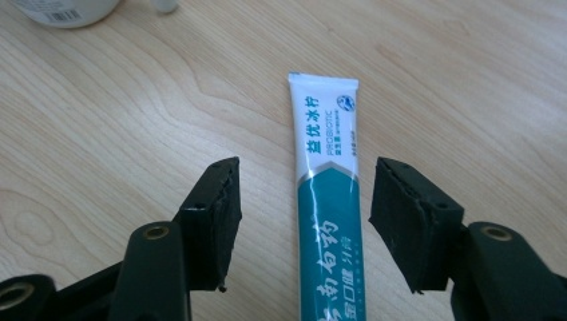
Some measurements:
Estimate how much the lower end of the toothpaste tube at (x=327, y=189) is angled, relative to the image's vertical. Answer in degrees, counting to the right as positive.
2
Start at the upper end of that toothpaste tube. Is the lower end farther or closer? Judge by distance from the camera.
Closer
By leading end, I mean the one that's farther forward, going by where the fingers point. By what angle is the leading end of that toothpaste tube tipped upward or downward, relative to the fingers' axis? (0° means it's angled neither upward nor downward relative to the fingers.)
49° upward
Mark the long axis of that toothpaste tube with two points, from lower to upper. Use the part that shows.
(x=332, y=320) and (x=322, y=69)
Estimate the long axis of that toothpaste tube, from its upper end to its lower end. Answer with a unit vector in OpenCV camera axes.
[-0.02, 0.92, -0.40]
